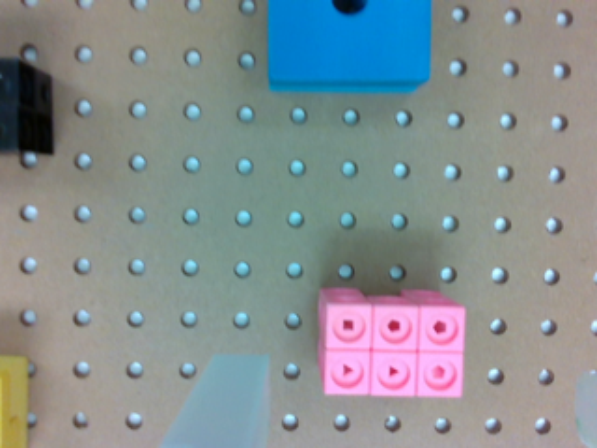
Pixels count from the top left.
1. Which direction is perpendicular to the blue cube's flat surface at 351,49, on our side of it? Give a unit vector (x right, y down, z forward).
x=0.03, y=0.06, z=-1.00
